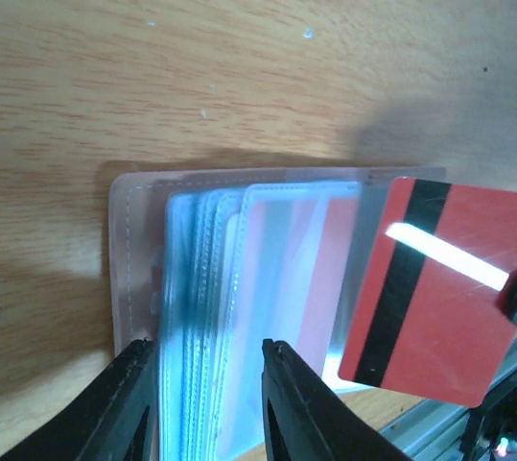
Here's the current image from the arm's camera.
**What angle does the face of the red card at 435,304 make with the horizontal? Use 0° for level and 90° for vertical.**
41 degrees

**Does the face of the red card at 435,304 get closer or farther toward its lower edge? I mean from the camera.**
Farther

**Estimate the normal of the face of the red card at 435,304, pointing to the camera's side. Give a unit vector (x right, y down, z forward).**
[0.01, 0.31, -0.95]

